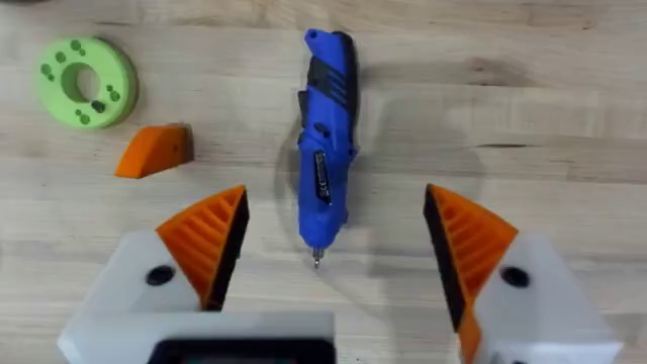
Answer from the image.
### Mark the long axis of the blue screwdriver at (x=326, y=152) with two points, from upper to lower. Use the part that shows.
(x=335, y=30) and (x=318, y=268)

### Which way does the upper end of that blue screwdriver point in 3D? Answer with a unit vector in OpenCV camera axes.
[0.07, -0.99, -0.12]

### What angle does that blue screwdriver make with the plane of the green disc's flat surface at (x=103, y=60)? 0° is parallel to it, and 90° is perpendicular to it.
3 degrees.

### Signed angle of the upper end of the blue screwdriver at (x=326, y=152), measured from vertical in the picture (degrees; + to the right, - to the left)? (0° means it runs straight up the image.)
4

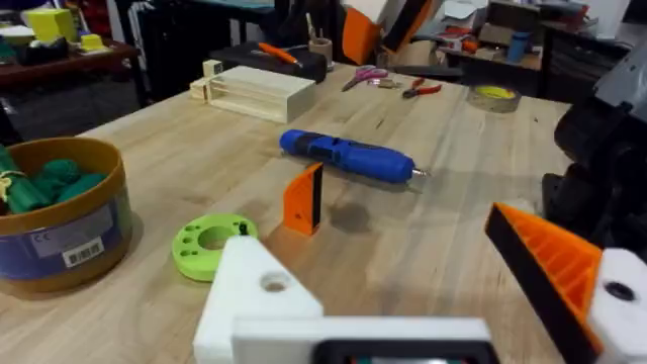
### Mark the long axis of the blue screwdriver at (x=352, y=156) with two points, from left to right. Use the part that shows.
(x=280, y=136) and (x=425, y=176)

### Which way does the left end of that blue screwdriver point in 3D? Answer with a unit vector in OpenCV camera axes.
[-0.88, -0.28, 0.39]

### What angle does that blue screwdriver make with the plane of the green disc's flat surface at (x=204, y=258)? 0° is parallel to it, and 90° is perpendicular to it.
2 degrees.

